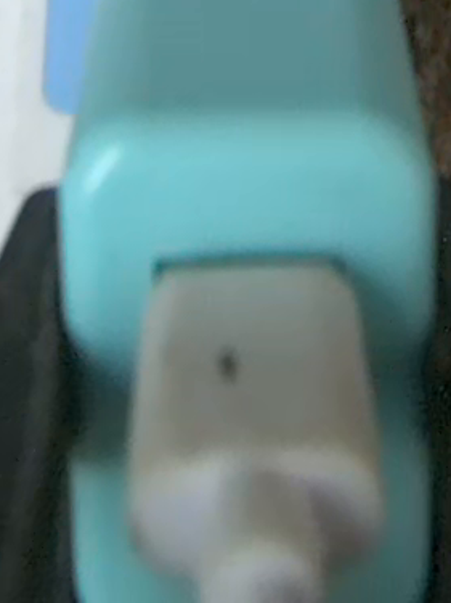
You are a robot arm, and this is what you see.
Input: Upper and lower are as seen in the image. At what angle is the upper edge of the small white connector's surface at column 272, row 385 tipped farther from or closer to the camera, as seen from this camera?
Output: 45 deg farther.
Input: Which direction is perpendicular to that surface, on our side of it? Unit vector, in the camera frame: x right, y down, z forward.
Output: (-0.03, -0.74, -0.67)
